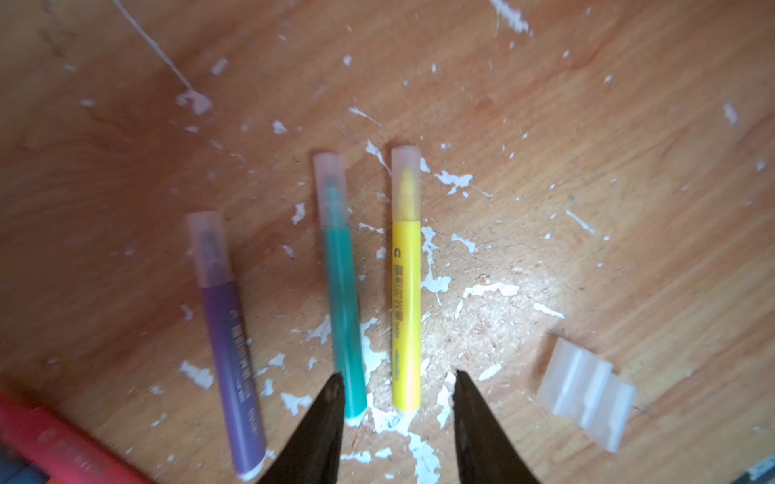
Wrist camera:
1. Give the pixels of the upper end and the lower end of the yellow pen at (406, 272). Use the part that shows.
(407, 145) and (405, 415)
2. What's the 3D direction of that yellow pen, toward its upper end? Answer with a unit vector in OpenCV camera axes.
(0.00, -1.00, -0.05)
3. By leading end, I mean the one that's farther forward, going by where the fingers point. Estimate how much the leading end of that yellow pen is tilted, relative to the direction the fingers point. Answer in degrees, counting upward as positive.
64
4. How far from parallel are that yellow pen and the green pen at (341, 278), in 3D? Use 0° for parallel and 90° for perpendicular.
6 deg.
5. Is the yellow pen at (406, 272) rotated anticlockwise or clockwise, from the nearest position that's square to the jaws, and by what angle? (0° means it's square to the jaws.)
1 deg clockwise.
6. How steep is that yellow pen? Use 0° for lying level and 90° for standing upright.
2 deg.
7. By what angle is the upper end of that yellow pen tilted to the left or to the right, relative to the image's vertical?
0 deg.
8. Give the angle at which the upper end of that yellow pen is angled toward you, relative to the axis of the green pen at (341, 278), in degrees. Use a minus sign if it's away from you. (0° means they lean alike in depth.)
-2
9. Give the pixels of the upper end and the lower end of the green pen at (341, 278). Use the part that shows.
(329, 152) and (355, 420)
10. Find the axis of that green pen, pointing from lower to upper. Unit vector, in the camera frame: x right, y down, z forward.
(-0.09, -0.99, -0.07)
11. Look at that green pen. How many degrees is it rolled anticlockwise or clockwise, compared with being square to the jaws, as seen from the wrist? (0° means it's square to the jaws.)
6 deg anticlockwise.
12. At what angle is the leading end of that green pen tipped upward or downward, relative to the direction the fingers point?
66 deg upward.
